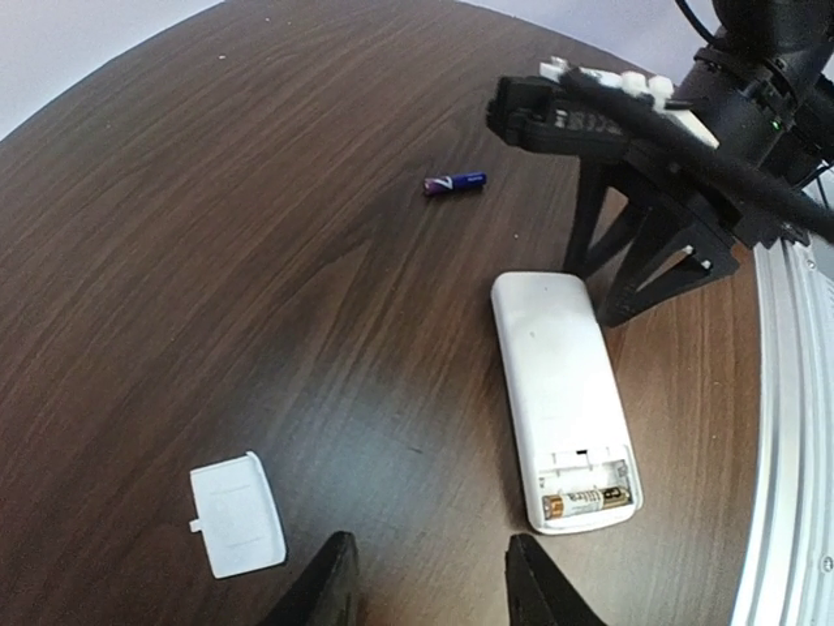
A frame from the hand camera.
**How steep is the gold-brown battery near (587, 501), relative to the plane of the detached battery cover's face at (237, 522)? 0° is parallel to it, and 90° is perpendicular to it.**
2 degrees

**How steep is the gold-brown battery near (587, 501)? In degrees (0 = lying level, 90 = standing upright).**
0 degrees

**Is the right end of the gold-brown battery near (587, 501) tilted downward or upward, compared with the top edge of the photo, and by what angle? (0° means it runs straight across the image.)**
10 degrees up

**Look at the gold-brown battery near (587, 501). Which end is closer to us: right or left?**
left

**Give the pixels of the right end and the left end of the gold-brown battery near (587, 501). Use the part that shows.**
(630, 493) and (543, 509)

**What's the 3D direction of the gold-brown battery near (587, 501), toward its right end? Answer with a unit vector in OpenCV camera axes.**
[0.99, -0.01, 0.13]

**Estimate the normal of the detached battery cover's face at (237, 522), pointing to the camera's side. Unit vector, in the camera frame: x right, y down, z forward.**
[0.07, -0.52, -0.85]

